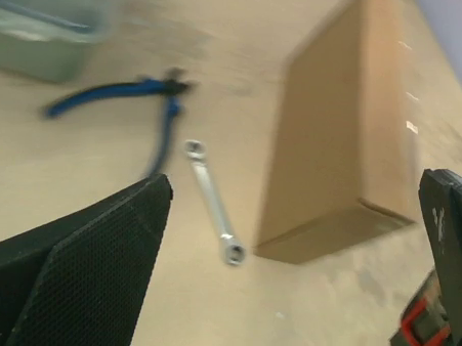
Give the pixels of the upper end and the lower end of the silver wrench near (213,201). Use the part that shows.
(189,139) and (238,265)
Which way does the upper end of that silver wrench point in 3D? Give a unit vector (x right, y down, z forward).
[-0.37, -0.91, 0.18]
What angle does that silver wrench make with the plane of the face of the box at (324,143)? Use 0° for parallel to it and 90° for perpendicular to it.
34 degrees
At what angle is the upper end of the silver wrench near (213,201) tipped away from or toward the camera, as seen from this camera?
away by 8 degrees
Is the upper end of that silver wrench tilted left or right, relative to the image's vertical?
left
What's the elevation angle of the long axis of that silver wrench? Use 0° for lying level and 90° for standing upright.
0 degrees
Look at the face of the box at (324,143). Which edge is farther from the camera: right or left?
left
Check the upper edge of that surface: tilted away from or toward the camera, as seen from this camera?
away
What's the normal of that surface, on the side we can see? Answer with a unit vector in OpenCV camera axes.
[-0.90, -0.31, -0.30]
